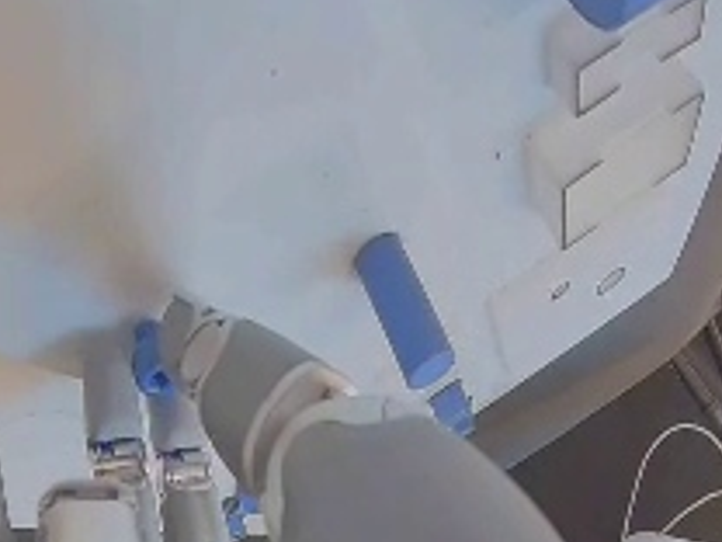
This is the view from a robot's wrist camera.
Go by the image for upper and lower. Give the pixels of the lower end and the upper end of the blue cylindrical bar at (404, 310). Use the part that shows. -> (435, 380) and (371, 240)
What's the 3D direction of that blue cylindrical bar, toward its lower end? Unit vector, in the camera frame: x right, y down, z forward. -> [0.37, 0.69, -0.62]
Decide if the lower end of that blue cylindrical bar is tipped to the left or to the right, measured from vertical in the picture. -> right
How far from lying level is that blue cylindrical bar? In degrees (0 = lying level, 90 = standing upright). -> 84 degrees
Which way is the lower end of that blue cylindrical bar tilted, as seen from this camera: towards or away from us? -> towards
